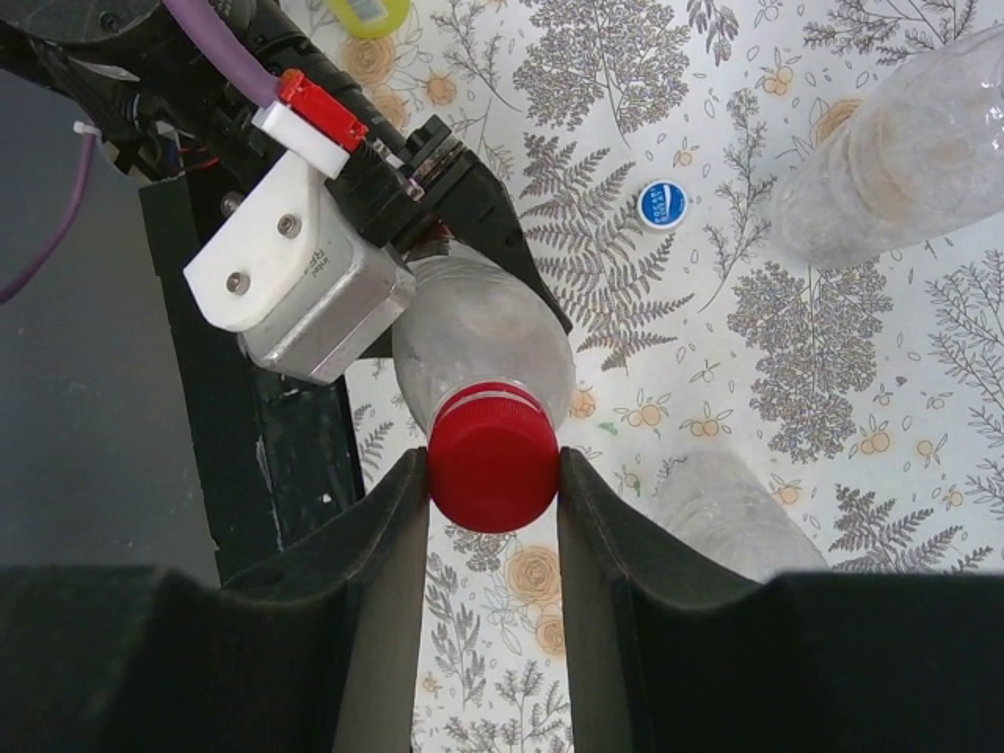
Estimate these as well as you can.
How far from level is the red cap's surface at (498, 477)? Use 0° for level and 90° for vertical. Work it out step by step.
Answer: Normal (right, down, forward): x=0.05, y=0.33, z=-0.94
Up: x=-0.20, y=0.05, z=-0.98
Result: 22°
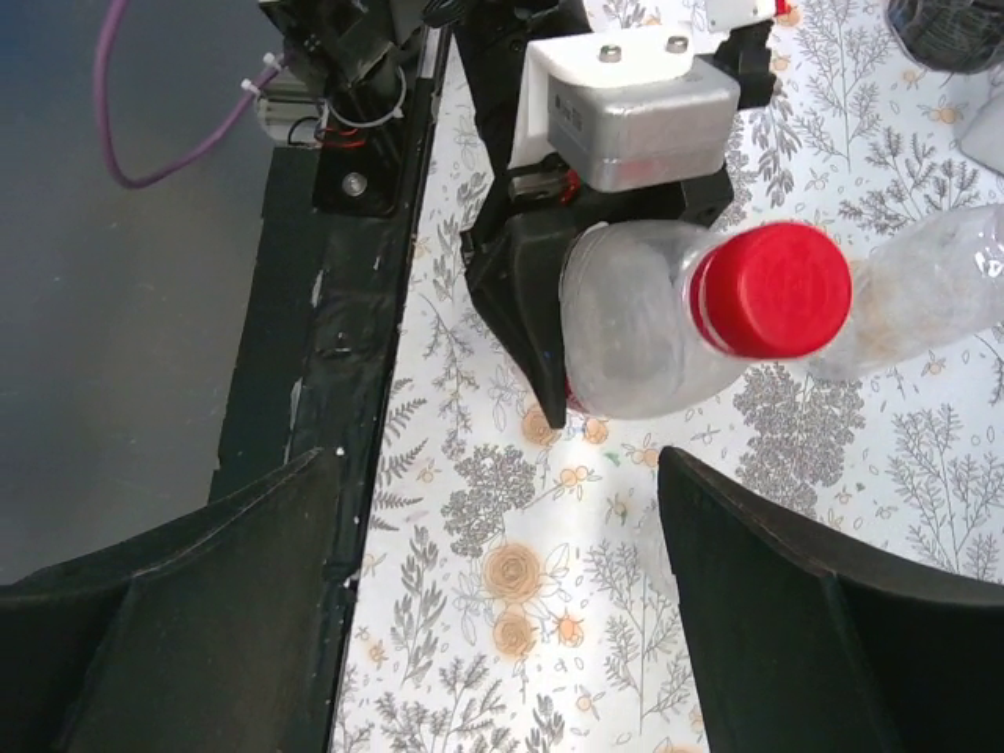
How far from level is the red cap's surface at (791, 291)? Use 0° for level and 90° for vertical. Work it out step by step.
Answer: Normal (right, down, forward): x=0.08, y=0.11, z=-0.99
Up: x=-0.09, y=-0.19, z=-0.98
Result: 20°
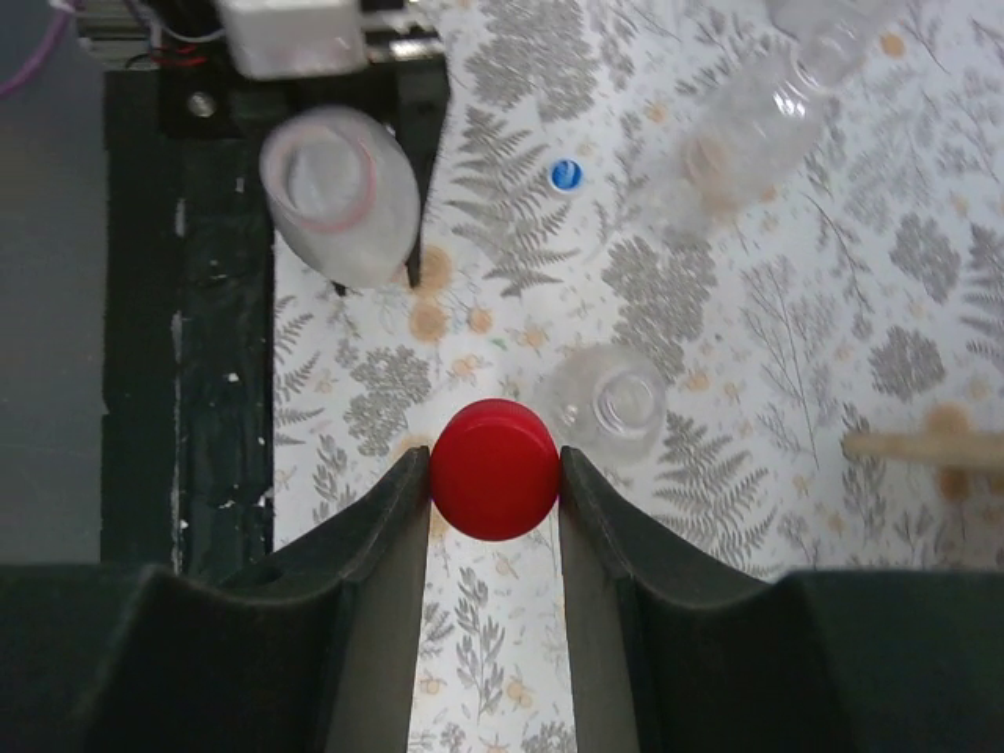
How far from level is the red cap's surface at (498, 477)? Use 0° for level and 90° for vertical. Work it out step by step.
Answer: Normal (right, down, forward): x=0.02, y=0.22, z=-0.98
Up: x=0.04, y=-0.10, z=-0.99
Result: 18°
